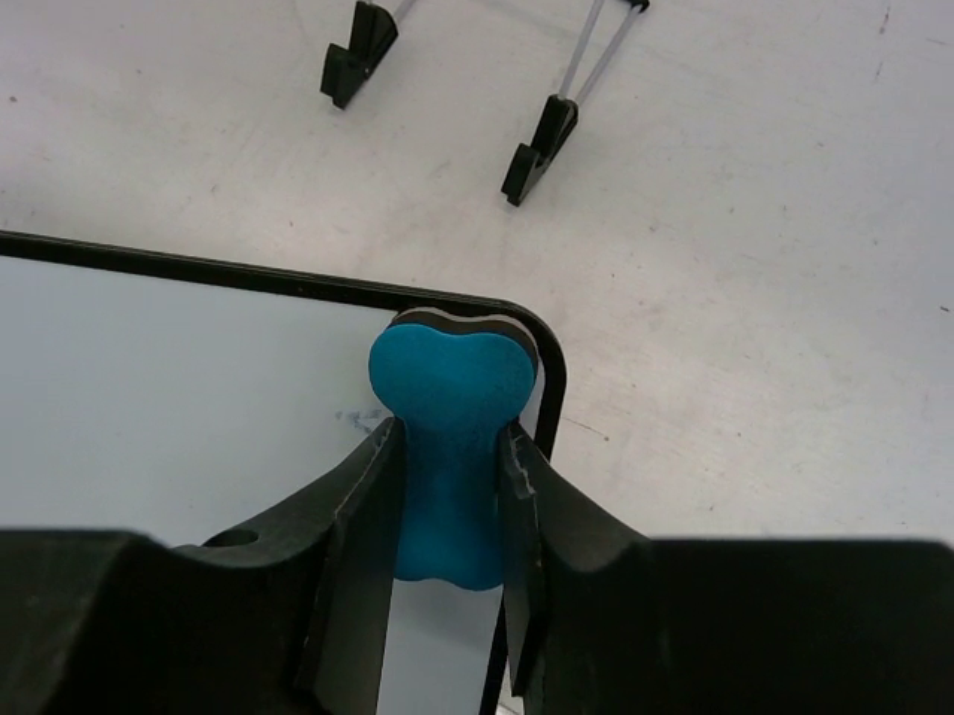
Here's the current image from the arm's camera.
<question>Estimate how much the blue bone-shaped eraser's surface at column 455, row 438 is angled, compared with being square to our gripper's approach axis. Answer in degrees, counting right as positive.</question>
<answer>-5</answer>
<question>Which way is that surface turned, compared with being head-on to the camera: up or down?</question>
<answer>Down.</answer>
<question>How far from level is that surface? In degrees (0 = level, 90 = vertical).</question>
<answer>24 degrees.</answer>
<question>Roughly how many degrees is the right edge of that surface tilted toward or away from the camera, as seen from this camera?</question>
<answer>6 degrees toward the camera.</answer>
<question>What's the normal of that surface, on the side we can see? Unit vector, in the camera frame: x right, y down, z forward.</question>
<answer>(-0.07, 0.19, -0.98)</answer>
